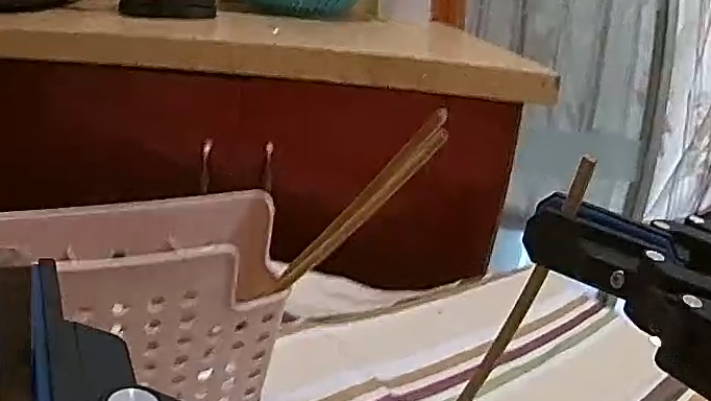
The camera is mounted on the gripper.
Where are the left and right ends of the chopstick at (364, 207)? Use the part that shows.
(271, 293) and (451, 115)
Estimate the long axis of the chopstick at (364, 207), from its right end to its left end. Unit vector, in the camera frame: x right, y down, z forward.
(-0.71, 0.67, 0.22)
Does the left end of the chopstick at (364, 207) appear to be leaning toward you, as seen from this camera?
No.
